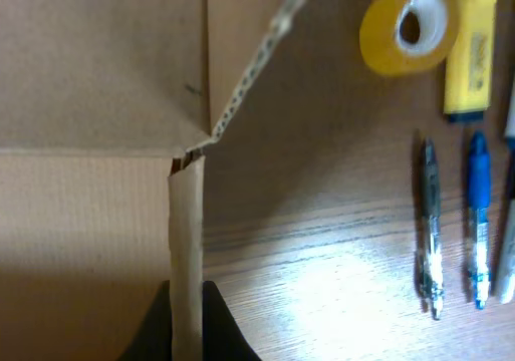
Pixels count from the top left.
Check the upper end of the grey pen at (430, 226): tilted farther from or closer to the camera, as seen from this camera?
closer
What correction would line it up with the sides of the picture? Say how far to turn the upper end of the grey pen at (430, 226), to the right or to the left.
turn it right by 1°
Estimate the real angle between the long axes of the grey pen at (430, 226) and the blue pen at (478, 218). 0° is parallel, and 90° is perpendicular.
2°
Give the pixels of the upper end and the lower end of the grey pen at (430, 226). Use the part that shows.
(429, 139) and (431, 318)
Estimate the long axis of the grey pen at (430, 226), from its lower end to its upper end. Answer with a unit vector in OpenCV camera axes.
[-0.14, -0.95, -0.27]
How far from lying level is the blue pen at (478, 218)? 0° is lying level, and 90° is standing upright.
2°
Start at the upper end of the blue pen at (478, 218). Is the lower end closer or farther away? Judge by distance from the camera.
farther away
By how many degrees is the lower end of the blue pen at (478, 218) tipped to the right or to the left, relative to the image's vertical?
0°
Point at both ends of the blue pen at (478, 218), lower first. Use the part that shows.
(479, 309) and (477, 131)
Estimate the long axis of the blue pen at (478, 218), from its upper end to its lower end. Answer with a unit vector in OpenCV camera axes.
[0.17, 0.95, 0.28]
